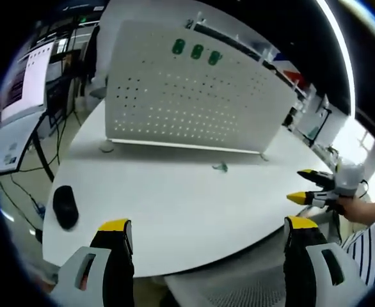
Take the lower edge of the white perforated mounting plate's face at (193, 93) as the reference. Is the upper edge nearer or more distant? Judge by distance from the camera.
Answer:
Nearer
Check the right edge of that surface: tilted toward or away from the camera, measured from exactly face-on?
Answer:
Away
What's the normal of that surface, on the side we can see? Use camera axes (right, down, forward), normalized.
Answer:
[0.23, 0.64, -0.73]
